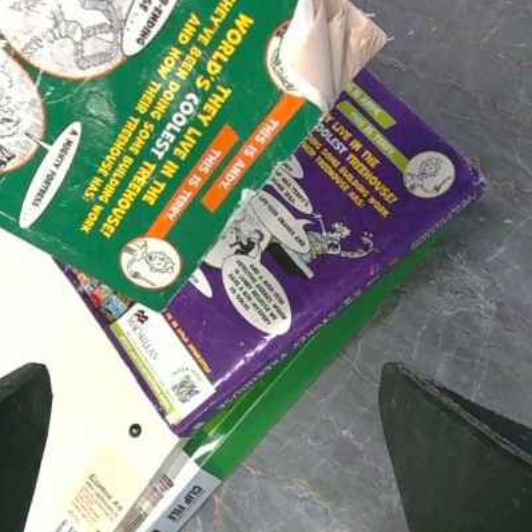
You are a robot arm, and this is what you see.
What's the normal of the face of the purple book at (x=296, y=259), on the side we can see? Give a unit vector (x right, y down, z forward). x=-0.27, y=-0.24, z=-0.93
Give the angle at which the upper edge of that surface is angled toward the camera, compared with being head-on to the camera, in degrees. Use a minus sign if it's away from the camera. -15
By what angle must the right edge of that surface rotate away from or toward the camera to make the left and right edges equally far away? turn it away from the camera by 13°
